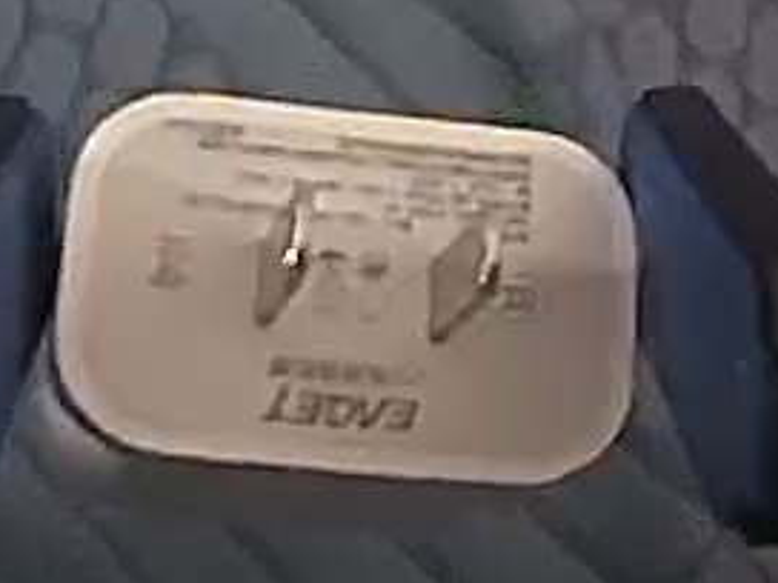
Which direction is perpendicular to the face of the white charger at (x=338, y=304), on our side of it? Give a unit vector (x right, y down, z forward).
x=0.06, y=0.12, z=-0.99

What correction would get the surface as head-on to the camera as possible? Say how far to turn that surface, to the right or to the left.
turn it left by 2°

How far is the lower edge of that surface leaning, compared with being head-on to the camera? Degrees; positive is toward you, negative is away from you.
-7

